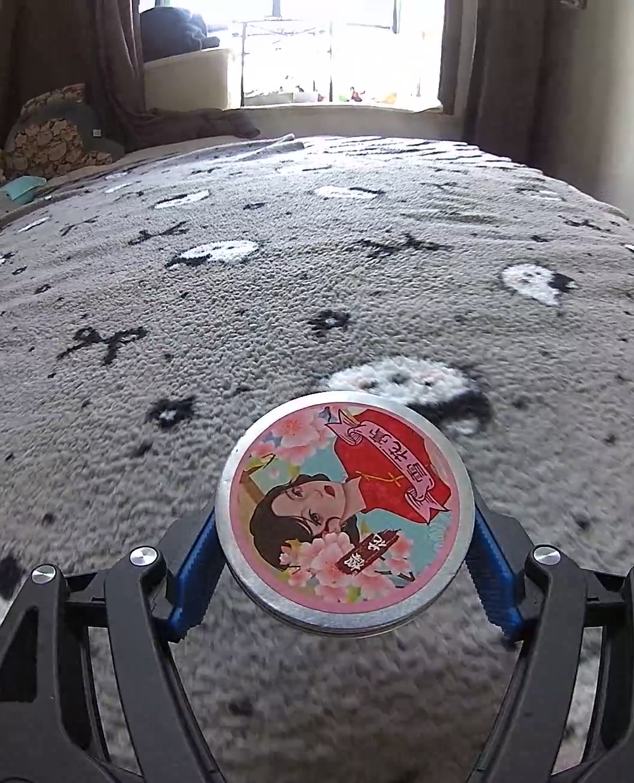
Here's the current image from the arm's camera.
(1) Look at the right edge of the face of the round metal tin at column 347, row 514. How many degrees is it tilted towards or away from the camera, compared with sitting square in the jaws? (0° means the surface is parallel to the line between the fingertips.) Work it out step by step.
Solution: Normal (right, down, forward): x=-0.03, y=-0.60, z=-0.80
Line between the fingertips: x=1.00, y=0.01, z=-0.07
Result: away by 1°
